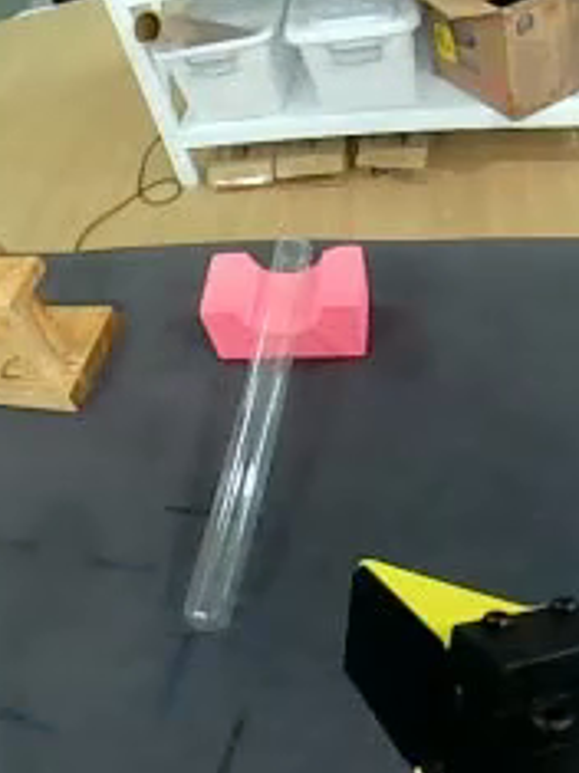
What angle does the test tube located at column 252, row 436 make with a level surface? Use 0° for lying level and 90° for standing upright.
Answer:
11°
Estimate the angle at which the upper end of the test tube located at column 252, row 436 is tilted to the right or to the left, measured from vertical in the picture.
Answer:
Right by 12°
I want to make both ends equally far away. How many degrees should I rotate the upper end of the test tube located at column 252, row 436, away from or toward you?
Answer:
Turn it toward me by 22°
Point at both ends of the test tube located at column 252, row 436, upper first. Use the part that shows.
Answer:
column 290, row 237 and column 206, row 632
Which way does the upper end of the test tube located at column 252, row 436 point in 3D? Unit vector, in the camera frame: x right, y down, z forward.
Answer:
(0.16, -0.90, 0.41)
